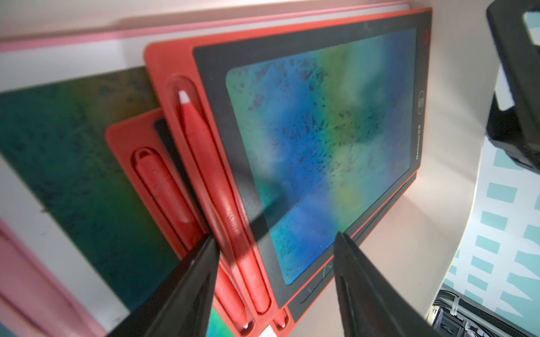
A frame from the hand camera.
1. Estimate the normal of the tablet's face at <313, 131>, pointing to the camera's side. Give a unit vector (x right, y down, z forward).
(0.54, 0.25, -0.80)
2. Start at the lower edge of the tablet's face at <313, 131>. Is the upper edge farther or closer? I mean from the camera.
Closer
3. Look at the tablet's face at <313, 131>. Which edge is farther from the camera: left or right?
Right
